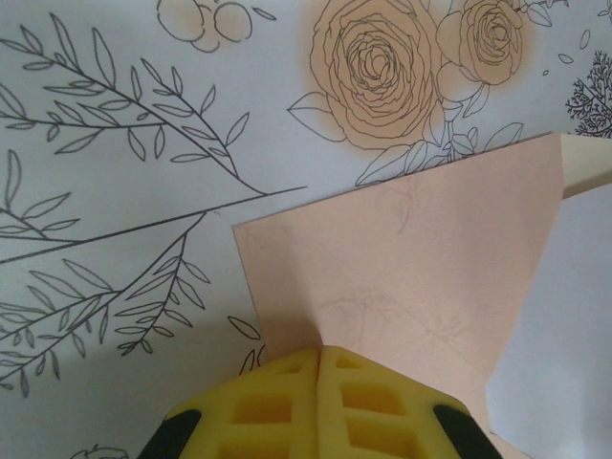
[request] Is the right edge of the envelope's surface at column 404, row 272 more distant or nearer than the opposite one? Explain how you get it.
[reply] Normal (right, down, forward): x=0.39, y=0.07, z=-0.92
Result: more distant
